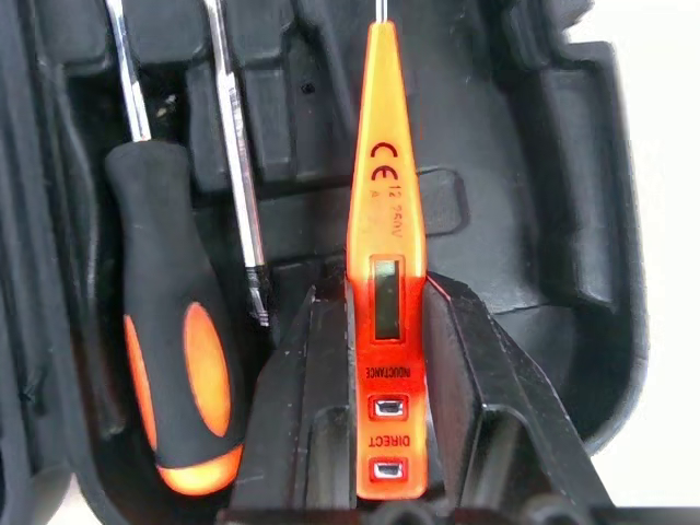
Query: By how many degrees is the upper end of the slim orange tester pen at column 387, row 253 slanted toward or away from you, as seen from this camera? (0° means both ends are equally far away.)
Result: 0°.
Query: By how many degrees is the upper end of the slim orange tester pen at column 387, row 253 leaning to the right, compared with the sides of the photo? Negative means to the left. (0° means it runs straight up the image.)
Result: -2
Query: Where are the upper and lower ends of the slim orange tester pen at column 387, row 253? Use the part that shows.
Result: column 380, row 0 and column 394, row 500
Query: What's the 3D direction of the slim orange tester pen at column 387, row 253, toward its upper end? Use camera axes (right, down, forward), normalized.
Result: (-0.03, -1.00, -0.02)
